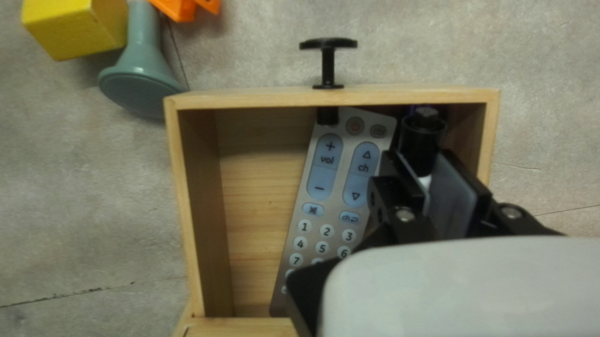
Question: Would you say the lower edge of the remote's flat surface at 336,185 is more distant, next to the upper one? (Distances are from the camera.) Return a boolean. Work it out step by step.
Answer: Normal (right, down, forward): (-0.04, 0.26, -0.97)
Result: true

